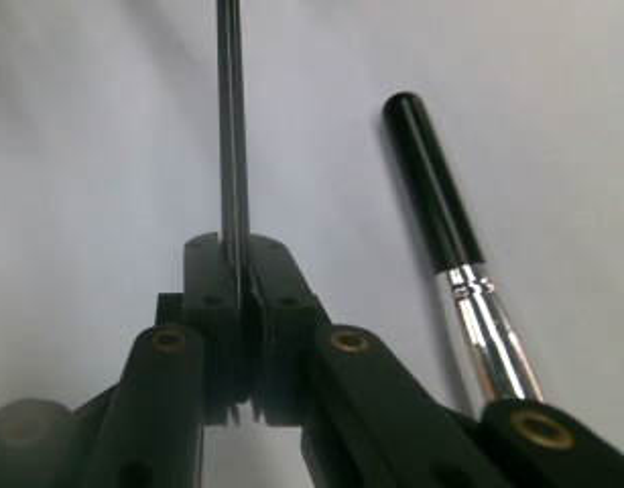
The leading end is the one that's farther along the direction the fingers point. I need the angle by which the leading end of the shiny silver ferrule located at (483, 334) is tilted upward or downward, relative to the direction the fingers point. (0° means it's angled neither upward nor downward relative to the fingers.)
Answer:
up by 49 degrees
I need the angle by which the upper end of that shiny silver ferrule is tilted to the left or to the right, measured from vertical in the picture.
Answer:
left by 19 degrees
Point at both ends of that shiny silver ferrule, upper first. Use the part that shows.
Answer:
(459, 266) and (510, 409)
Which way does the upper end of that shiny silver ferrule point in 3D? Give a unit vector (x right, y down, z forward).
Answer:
(-0.20, -0.92, 0.34)
